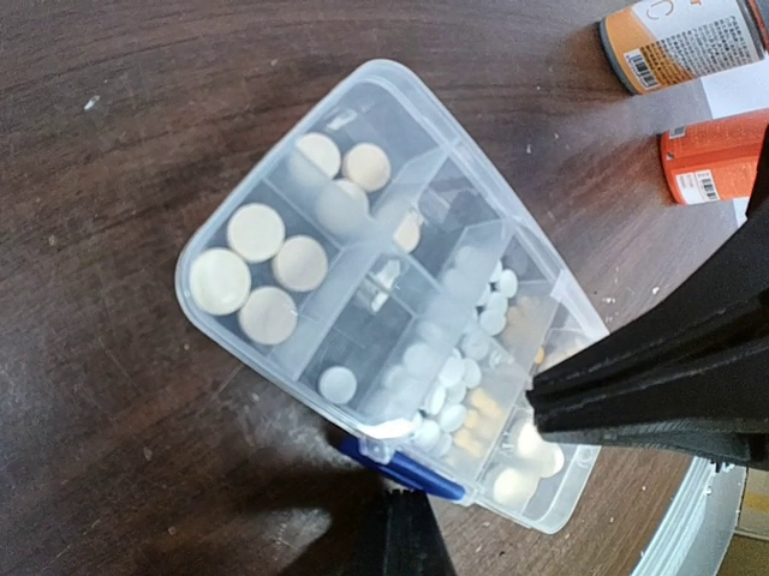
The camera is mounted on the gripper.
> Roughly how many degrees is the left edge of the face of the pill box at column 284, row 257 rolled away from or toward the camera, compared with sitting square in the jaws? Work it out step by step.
Normal (right, down, forward): (0.47, -0.04, -0.88)
Line between the fingertips: (1.00, 0.00, -0.04)
Result: toward by 30°
